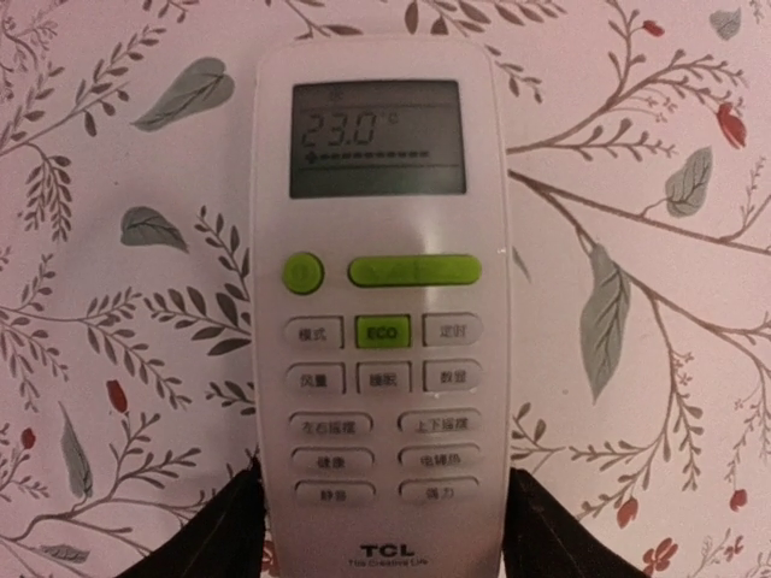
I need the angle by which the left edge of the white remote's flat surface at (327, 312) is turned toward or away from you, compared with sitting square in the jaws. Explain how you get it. Normal (right, down, forward): x=0.02, y=-0.01, z=-1.00
Line between the fingertips: x=1.00, y=0.00, z=0.00
Result: 1 deg toward.
